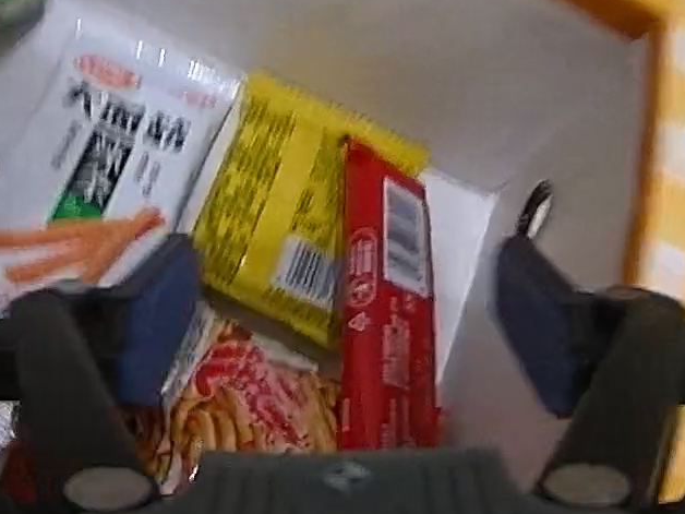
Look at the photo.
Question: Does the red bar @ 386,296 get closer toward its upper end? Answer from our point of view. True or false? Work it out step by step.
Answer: Ends: upper 384,141; lower 387,450
Axis, lower to upper (right, down, forward): [0.02, -0.87, 0.50]
Result: False

